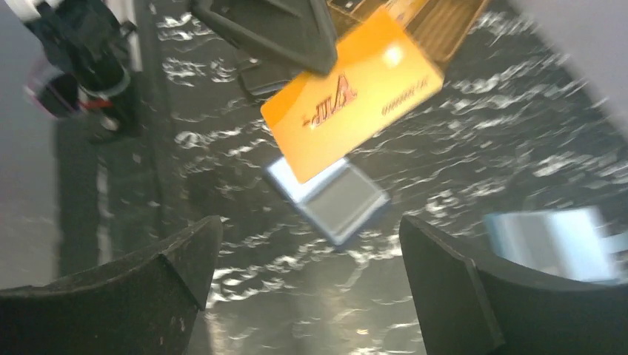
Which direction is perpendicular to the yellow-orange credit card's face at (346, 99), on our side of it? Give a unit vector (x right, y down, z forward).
[-0.40, -0.09, -0.91]
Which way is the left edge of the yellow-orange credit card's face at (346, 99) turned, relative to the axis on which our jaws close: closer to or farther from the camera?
Farther from the camera.
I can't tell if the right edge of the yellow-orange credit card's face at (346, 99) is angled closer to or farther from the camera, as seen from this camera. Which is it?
Closer to the camera.
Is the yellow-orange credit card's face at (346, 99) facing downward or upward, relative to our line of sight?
Upward.
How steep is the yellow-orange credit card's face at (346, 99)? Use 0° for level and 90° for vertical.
35°.
